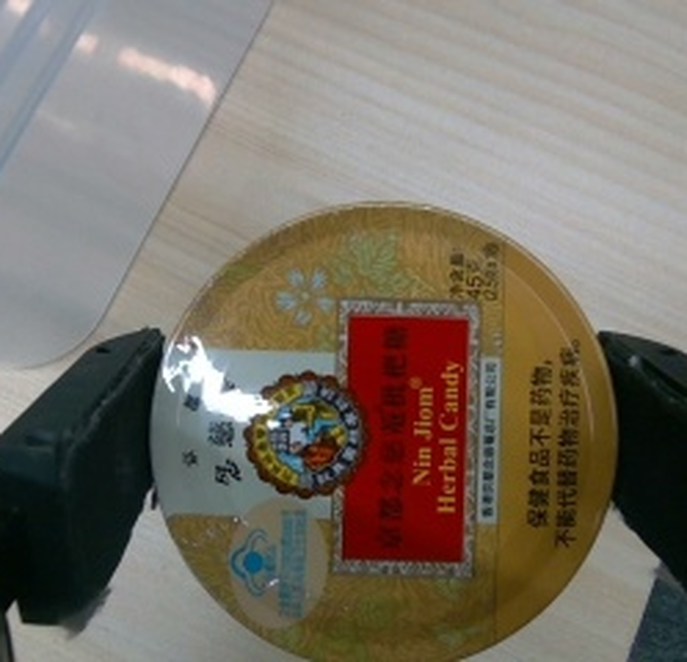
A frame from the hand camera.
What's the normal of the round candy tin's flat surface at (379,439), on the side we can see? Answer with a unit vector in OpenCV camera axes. [0.05, -0.08, -1.00]
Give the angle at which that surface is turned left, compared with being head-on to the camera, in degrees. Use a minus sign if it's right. -6
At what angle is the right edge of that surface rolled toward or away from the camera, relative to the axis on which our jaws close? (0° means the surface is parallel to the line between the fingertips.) away by 1 degree
